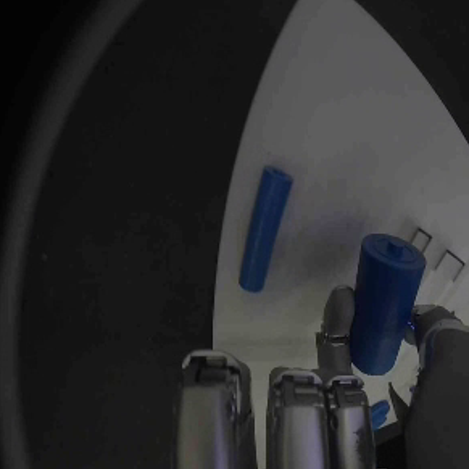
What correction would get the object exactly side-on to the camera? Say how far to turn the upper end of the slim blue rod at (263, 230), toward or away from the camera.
Turn it away from the camera by 20 degrees.
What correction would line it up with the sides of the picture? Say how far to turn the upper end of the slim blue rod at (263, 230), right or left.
Turn it left by 14 degrees.
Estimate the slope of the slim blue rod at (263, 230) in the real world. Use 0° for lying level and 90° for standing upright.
0 degrees.
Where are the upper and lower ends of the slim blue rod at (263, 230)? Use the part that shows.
(280, 170) and (249, 292)
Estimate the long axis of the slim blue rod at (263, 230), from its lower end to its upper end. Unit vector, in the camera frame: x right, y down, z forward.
(0.21, -0.91, -0.36)
